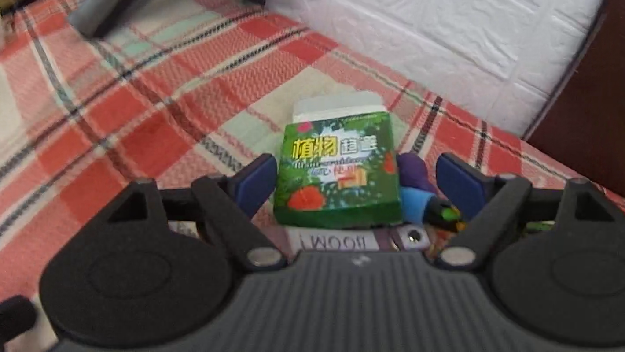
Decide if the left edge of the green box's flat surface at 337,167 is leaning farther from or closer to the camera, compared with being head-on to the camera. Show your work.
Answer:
Normal (right, down, forward): (-0.23, -0.55, -0.80)
Result: Farther from the camera.
